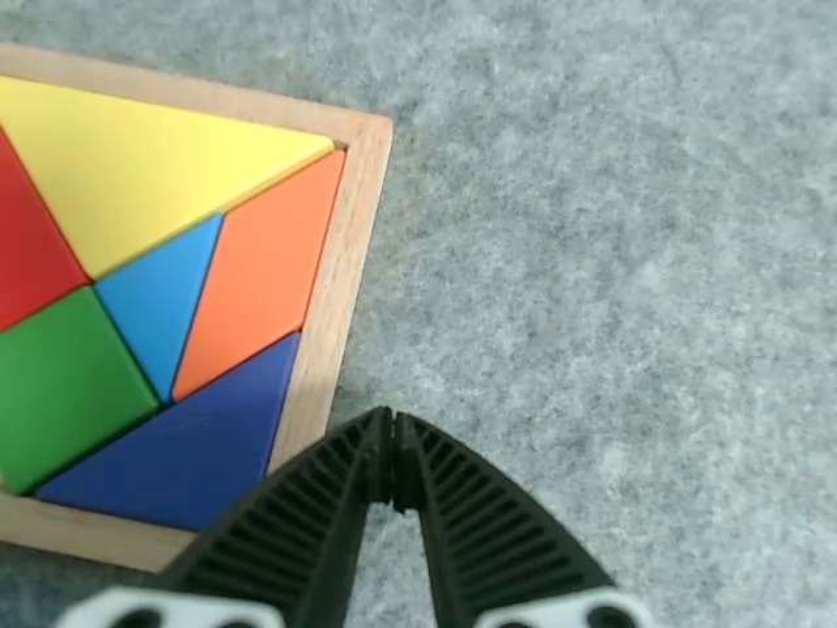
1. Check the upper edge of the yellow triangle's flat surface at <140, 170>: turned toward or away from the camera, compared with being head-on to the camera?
Away.
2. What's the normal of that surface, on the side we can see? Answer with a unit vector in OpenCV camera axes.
x=0.05, y=-0.27, z=-0.96
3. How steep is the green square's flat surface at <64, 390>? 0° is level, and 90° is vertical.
3°.
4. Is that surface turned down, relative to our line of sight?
No.
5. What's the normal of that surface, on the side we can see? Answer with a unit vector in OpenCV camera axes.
x=0.02, y=-0.25, z=-0.97
